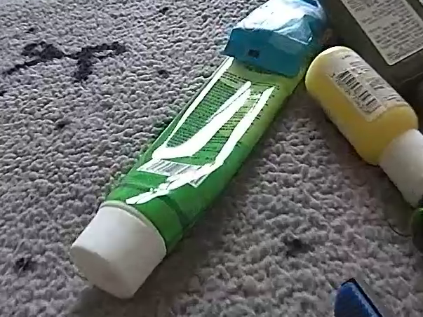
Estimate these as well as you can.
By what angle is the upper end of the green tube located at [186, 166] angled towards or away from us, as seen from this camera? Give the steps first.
Ends: upper [281, 49]; lower [89, 281]
Axis, lower to upper (right, down, forward): [0.45, -0.58, 0.68]
Result: 46° away
